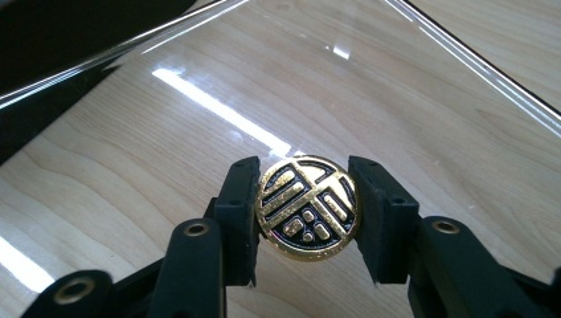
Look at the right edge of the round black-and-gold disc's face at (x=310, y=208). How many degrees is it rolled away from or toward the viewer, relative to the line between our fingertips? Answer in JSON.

{"direction": "toward", "degrees": 2}

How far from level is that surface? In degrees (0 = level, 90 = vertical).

3 degrees.

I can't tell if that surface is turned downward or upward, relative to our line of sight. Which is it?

Up.

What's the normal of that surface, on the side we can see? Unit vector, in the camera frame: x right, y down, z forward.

[-0.02, -0.41, -0.91]

